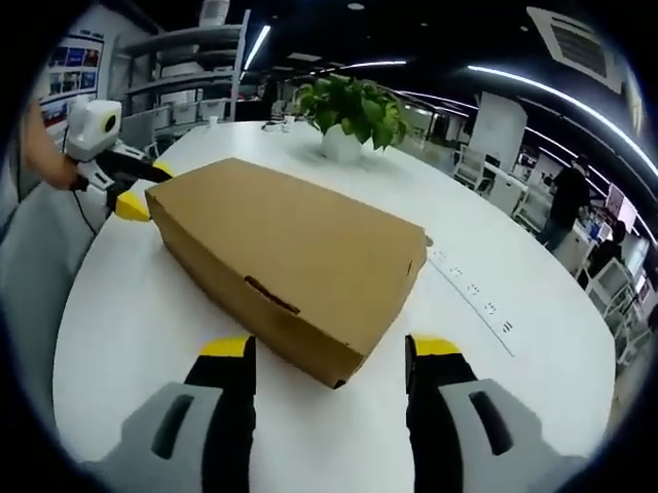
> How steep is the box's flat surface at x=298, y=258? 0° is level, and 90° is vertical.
0°
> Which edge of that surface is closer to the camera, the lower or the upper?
lower
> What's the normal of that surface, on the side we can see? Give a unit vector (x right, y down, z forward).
[0.14, -0.78, -0.60]
